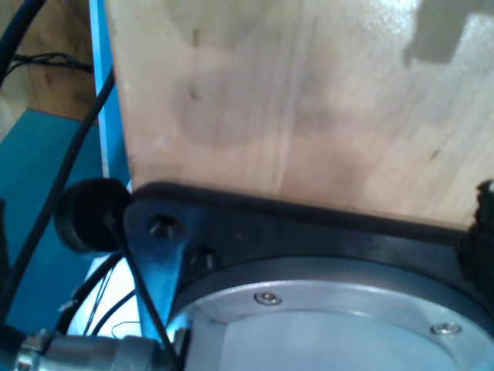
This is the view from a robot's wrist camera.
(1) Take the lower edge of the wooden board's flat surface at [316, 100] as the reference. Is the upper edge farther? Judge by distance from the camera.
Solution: no
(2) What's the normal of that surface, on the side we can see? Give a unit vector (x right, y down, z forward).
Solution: x=-0.14, y=0.70, z=-0.70
